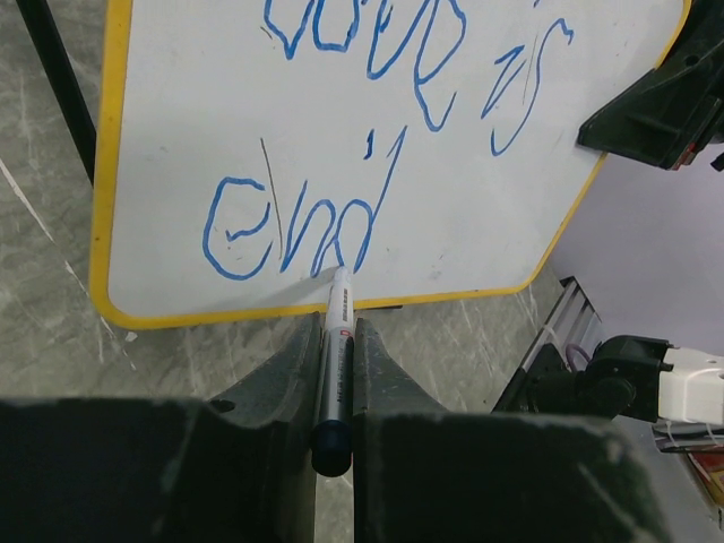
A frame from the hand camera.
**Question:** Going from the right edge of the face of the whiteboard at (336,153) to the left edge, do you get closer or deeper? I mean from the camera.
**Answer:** Closer.

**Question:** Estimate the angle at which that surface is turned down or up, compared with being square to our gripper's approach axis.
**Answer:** 11° up.

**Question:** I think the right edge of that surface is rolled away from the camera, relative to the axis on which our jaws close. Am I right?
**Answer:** Yes.

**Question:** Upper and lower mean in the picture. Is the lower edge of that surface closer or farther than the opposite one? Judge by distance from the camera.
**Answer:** Farther.

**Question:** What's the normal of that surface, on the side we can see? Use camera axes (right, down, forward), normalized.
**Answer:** (0.54, 0.53, -0.65)

